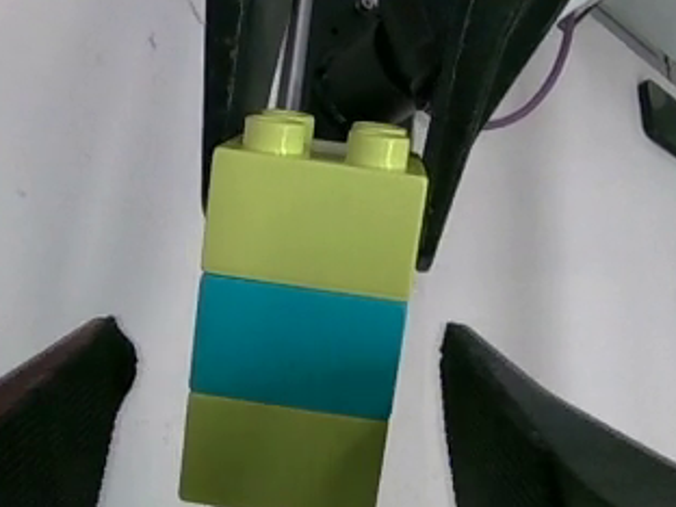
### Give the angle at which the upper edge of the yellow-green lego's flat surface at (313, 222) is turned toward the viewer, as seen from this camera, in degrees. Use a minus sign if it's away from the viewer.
6

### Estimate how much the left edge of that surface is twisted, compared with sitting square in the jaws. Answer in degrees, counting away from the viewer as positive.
4

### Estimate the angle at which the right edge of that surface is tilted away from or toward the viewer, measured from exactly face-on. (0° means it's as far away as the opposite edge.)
4° toward.

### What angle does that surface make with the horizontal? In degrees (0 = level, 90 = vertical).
52°.

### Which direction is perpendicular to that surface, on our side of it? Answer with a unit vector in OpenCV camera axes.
x=-0.04, y=0.15, z=-0.99

